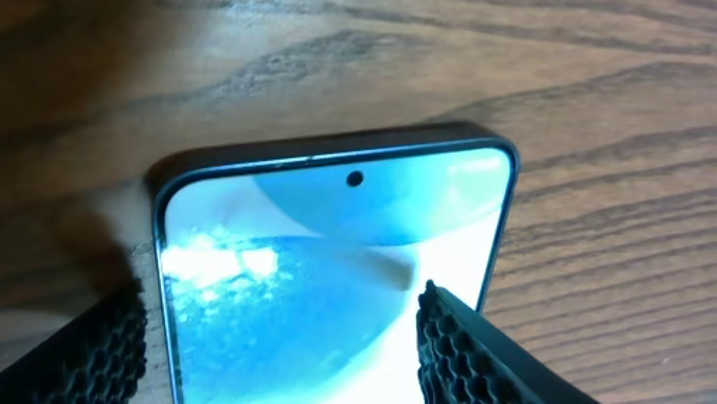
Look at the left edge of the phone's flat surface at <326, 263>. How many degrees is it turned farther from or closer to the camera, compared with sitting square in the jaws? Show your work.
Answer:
Normal (right, down, forward): [0.39, 0.49, -0.78]
Line between the fingertips: [0.98, 0.00, 0.20]
Result: 13 deg closer
